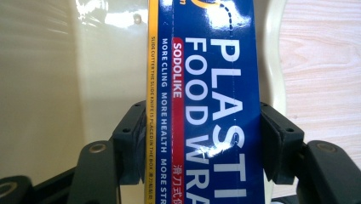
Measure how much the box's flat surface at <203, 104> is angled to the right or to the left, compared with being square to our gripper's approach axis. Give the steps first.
Normal (right, down, forward): [0.05, -0.10, -0.99]
Fingers: [0.00, -0.30, 0.95]
Result: Right by 3°.

